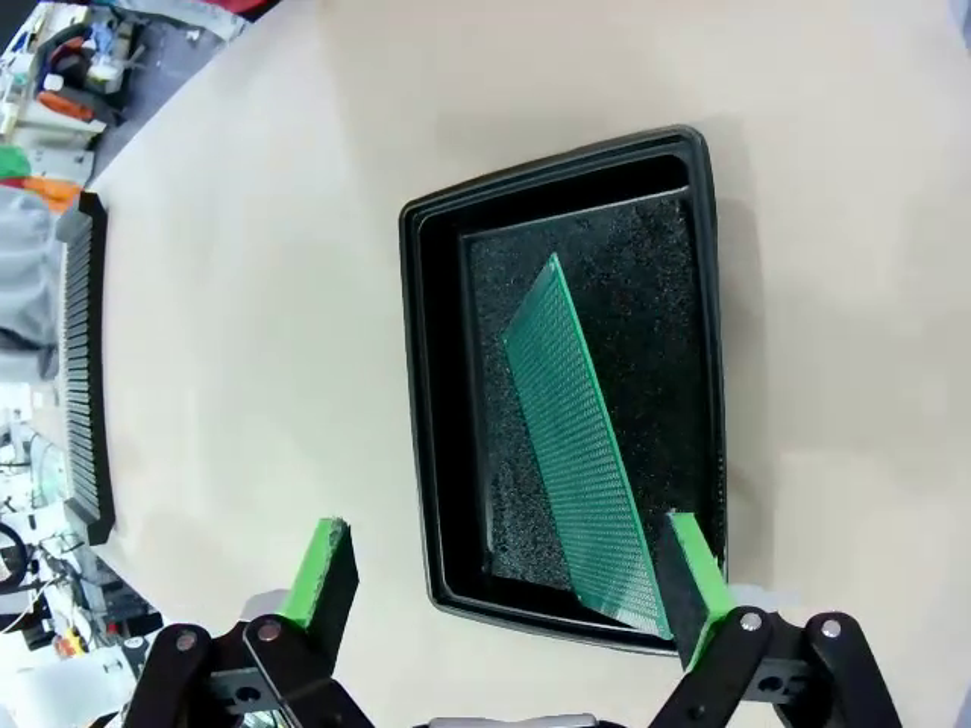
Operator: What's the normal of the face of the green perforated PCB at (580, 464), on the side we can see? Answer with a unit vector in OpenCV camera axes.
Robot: (-0.93, 0.18, -0.33)
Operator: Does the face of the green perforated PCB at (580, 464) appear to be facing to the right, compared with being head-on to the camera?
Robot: No.
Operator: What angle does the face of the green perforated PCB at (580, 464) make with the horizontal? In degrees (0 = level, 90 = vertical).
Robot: 37°.
